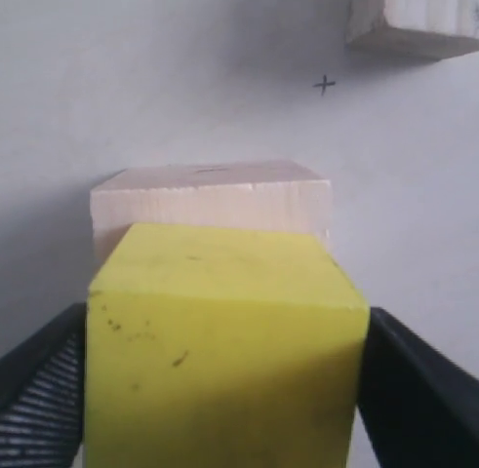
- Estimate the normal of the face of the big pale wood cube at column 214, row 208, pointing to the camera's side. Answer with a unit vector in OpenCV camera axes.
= x=0.06, y=0.19, z=-0.98
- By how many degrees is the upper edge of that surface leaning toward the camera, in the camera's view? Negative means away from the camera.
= 8
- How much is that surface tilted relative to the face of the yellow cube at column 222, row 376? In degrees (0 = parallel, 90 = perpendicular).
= 1°
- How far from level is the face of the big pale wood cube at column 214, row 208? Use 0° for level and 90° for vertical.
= 3°
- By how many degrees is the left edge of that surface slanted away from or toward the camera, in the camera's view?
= 1° toward
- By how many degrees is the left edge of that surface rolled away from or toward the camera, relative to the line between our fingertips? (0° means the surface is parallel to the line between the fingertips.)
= 2° toward
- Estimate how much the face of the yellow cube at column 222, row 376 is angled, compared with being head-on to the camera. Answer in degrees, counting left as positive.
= -2
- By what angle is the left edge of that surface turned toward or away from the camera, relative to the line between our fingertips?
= 2° toward
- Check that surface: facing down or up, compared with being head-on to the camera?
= Down
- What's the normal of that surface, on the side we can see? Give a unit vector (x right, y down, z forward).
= x=0.06, y=0.21, z=-0.98
